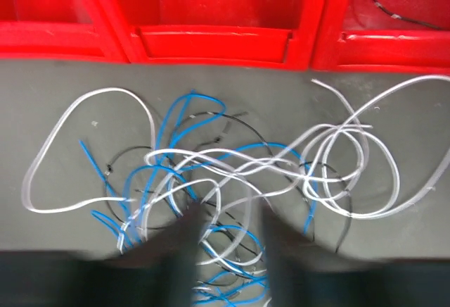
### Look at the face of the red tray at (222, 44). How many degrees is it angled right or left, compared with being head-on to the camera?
11 degrees left

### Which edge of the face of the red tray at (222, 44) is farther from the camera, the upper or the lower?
lower

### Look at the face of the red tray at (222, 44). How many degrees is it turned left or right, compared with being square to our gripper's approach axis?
8 degrees left

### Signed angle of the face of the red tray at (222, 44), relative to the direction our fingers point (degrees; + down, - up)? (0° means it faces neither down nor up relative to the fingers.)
10

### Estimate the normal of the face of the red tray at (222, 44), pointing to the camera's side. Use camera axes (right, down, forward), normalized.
x=-0.14, y=0.83, z=-0.54

